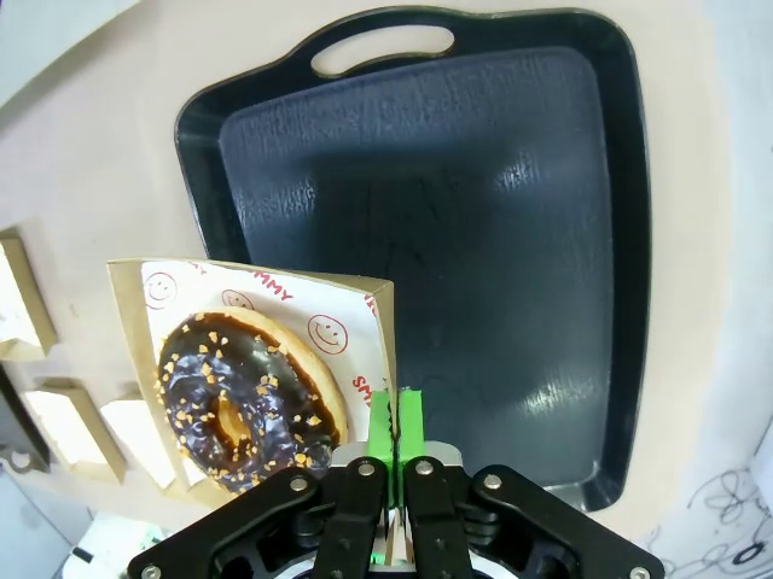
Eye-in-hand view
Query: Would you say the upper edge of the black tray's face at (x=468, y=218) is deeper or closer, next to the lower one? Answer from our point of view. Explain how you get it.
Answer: Normal (right, down, forward): (-0.17, 0.39, -0.90)
Result: closer
